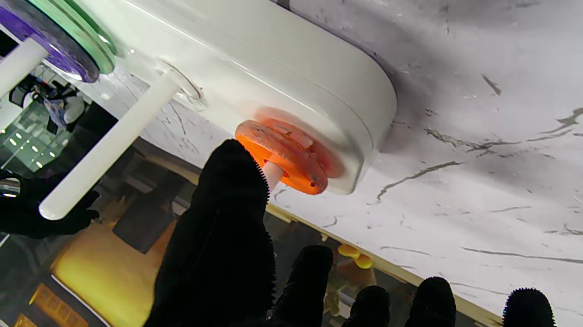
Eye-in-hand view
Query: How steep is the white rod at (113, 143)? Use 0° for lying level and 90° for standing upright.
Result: 89°
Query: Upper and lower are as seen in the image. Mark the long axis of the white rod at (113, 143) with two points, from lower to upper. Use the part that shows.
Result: (47, 218) and (173, 78)
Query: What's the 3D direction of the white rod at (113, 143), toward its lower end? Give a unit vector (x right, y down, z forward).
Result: x=-0.57, y=0.78, z=-0.26
